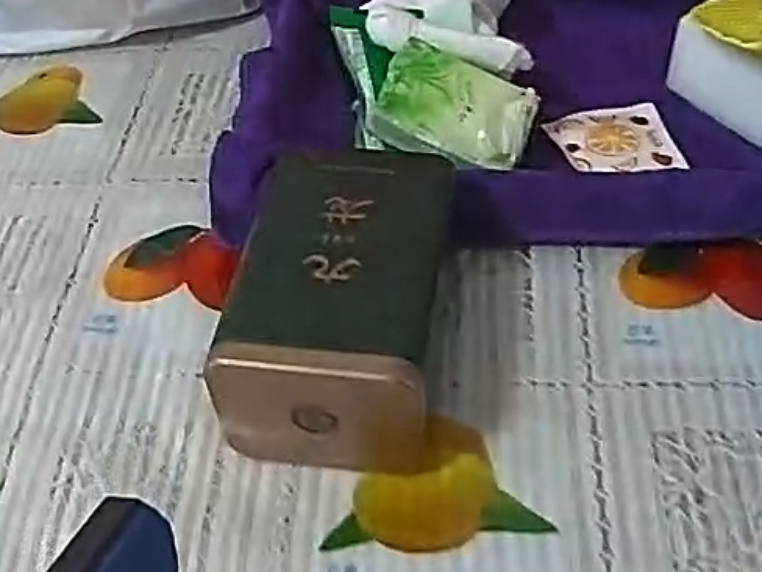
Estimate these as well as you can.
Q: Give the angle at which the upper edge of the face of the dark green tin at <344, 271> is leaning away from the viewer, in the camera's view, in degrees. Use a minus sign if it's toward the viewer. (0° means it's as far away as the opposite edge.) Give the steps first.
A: Normal (right, down, forward): x=-0.06, y=-0.67, z=-0.74
Result: 43
